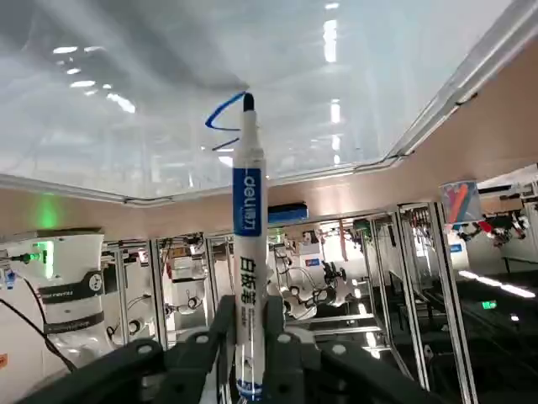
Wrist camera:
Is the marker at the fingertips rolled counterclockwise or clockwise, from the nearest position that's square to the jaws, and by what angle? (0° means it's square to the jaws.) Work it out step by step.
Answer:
Ends: lower (251, 400); upper (248, 93)
Axis, upper to lower (right, down, forward): (0.00, 0.99, 0.15)
Fingers: (0.02, -0.11, 0.99)
Result: 0°.
